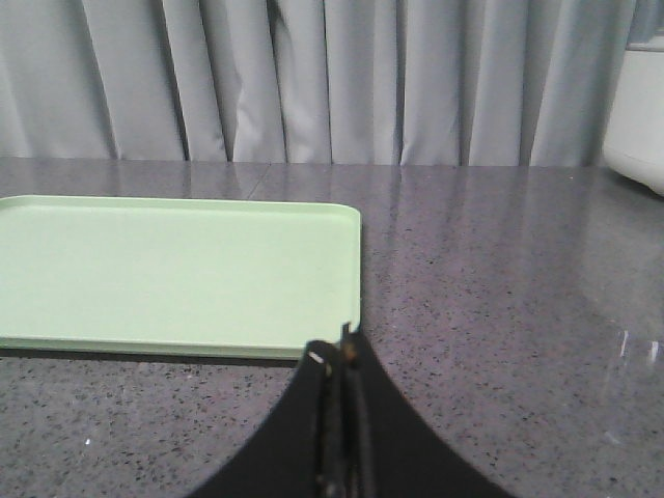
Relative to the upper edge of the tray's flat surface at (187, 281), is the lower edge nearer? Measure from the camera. Yes
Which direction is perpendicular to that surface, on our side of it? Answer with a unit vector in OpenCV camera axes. x=0.02, y=-0.92, z=-0.39
